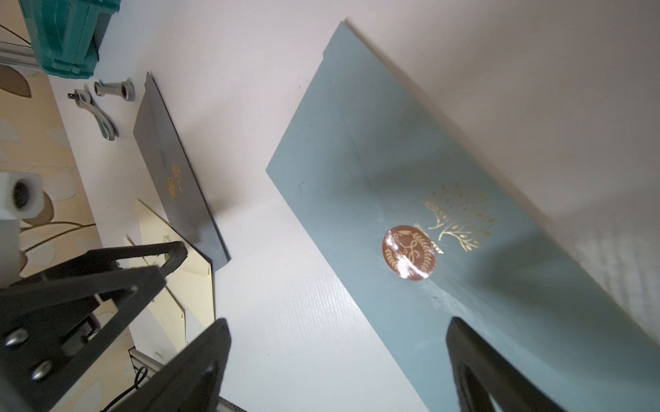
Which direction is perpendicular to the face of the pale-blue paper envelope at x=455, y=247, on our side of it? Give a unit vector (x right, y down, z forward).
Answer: (-0.55, 0.21, -0.81)
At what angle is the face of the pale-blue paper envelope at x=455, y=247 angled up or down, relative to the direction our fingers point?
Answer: Up by 13°
